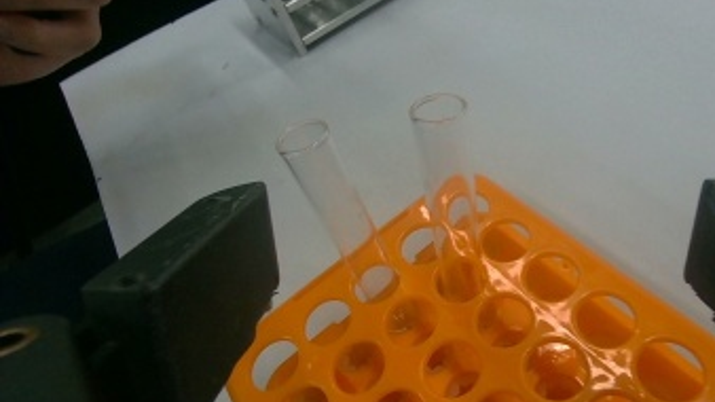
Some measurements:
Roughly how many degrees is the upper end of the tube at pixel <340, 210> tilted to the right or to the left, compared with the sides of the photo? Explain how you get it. Ends: upper <295, 124>; lower <384, 293>
Result: to the left by 28 degrees
